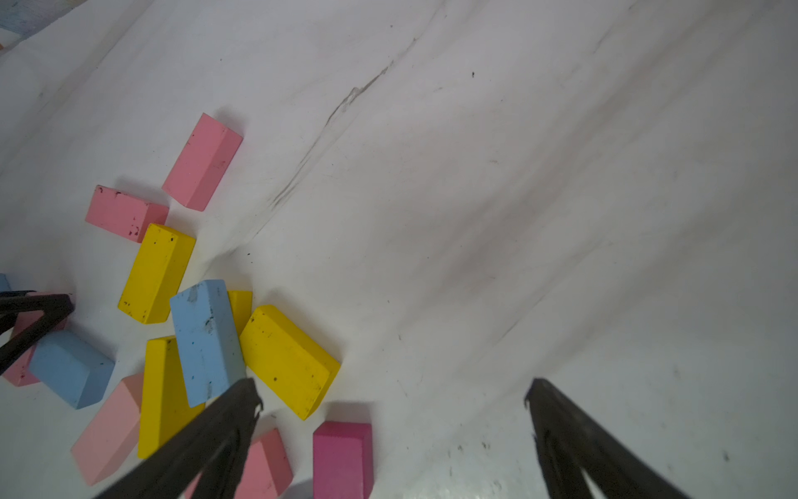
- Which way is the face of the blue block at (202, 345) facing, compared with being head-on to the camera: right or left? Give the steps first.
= Normal (right, down, forward): [-0.21, -0.11, -0.97]
Result: Left.
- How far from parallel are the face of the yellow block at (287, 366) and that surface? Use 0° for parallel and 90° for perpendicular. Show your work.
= Normal (right, down, forward): [-0.20, -0.11, -0.97]
Other normal: [-0.21, -0.11, -0.97]
Result: 0°.
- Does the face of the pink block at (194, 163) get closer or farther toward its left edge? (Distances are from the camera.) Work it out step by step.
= Normal (right, down, forward): [-0.19, -0.10, -0.98]
Result: Farther.
